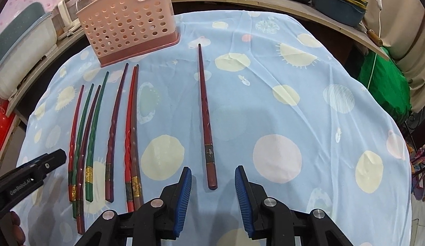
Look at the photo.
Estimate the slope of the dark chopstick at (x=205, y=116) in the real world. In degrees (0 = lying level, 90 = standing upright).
1 deg
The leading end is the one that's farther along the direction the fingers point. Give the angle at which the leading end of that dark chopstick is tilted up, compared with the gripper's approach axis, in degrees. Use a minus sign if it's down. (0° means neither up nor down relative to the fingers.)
41
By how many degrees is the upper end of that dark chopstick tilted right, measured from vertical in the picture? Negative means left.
-5
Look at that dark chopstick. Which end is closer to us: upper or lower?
lower
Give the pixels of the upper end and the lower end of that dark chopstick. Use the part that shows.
(x=199, y=43) and (x=213, y=189)
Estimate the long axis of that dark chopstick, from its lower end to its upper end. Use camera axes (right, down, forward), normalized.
(-0.10, -0.80, 0.60)
